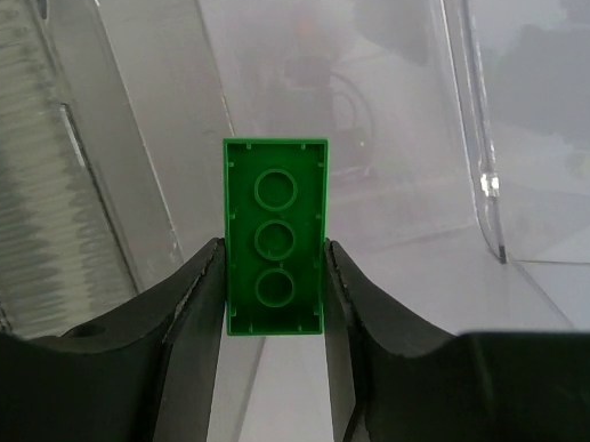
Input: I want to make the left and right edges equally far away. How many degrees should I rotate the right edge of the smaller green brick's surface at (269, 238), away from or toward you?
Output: turn it toward me by 4 degrees
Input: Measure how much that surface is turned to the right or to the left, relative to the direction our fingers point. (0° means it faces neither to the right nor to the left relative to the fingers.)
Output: to the right by 10 degrees
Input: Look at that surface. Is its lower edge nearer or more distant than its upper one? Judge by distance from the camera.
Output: more distant
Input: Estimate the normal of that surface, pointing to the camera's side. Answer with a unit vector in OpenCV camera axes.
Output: [0.13, 0.18, -0.98]
